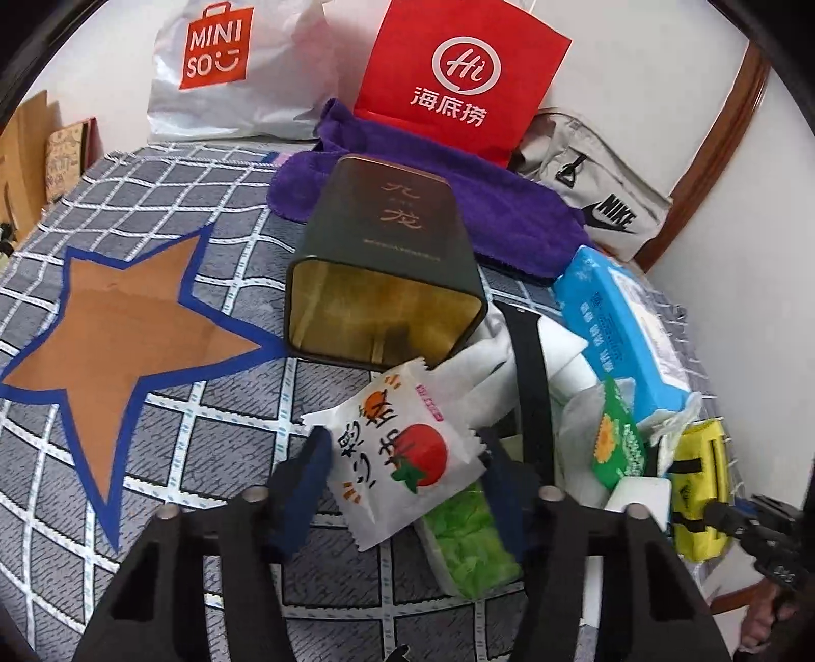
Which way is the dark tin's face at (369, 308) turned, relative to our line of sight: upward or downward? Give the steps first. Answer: Normal (right, down, forward): (0.01, 0.77, -0.64)
Result: Downward.
